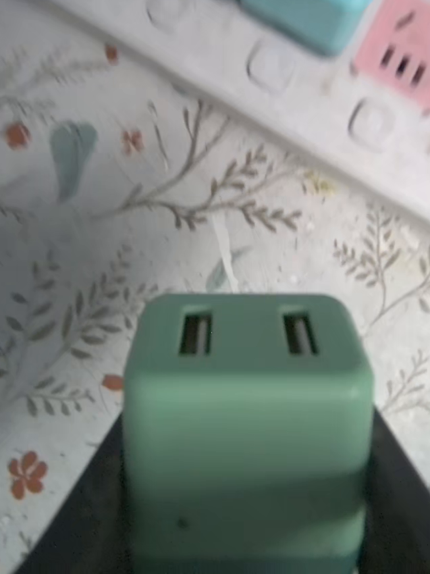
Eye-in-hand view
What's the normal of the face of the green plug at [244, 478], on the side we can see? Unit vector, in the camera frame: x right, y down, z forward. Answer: x=-0.05, y=0.44, z=-0.90
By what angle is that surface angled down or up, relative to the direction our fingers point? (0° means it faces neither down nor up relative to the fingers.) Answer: 14 deg up
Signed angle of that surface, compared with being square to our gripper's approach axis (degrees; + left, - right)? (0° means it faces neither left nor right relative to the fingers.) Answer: 0
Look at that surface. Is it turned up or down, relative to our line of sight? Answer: Down
